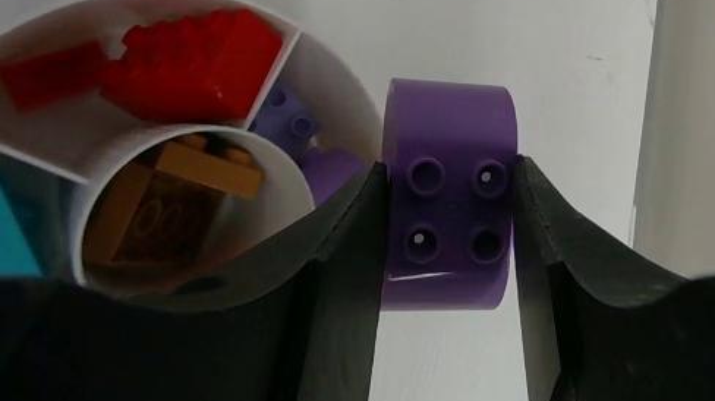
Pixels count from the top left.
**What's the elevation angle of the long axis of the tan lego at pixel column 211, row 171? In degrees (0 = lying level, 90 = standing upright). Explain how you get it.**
Ends: right column 260, row 186; left column 159, row 154
Axis, left to right (right, down, forward): x=0.85, y=0.29, z=0.44
Up: x=0.44, y=0.12, z=-0.89
Result: 1 degree

